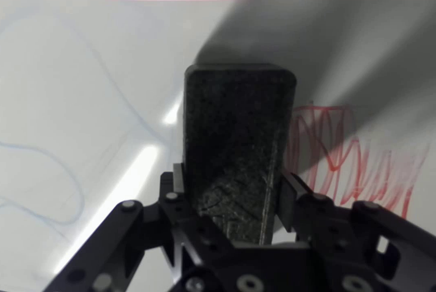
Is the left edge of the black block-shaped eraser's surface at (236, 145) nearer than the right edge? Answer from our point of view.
yes
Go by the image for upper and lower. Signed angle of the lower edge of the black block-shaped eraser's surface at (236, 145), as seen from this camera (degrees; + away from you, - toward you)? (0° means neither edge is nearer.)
19
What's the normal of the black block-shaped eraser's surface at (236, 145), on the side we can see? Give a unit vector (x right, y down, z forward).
x=0.10, y=0.32, z=-0.94
